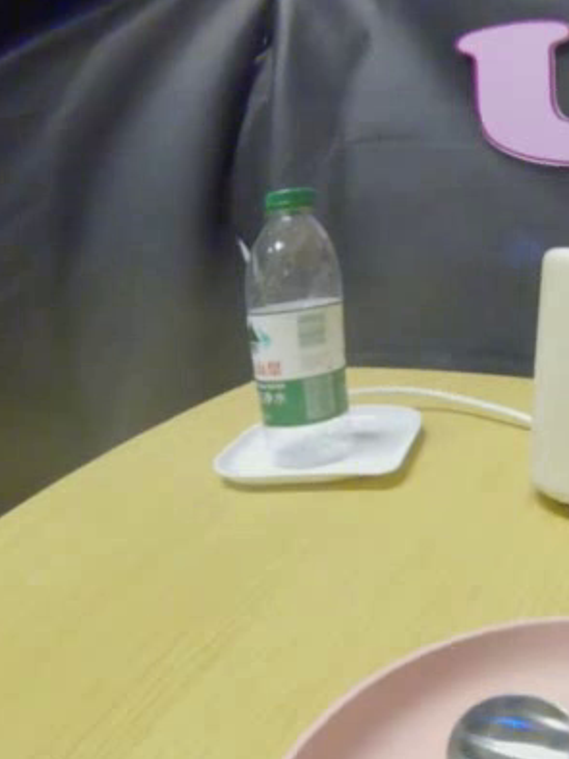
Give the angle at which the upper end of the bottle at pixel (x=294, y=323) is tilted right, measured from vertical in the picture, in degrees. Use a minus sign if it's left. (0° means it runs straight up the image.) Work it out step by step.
Ends: upper (x=291, y=187); lower (x=309, y=466)
Result: -4
